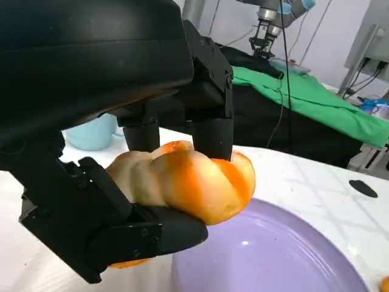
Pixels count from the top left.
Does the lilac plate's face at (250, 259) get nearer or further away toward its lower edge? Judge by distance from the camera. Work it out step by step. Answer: Normal (right, down, forward): [0.27, -0.82, -0.50]
Result: nearer
